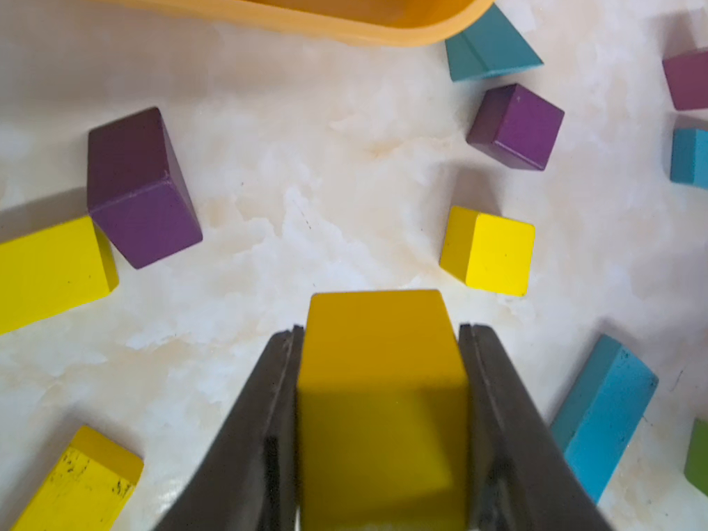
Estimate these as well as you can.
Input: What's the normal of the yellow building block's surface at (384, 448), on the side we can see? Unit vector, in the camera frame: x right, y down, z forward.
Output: [0.03, 0.34, -0.94]
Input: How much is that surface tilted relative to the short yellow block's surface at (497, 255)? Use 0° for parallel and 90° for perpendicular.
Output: 12 deg.
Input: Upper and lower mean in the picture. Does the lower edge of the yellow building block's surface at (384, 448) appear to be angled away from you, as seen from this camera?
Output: Yep.
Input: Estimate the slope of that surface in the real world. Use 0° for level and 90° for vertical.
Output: 13 deg.
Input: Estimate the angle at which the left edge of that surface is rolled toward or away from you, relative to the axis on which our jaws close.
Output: 4 deg toward.
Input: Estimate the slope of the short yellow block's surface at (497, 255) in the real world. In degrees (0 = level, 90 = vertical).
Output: 1 deg.
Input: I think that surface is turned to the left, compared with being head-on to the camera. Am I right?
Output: Nope.
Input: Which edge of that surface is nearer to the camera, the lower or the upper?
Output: Upper.
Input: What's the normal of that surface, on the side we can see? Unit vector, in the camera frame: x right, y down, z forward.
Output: [0.21, 0.22, -0.95]
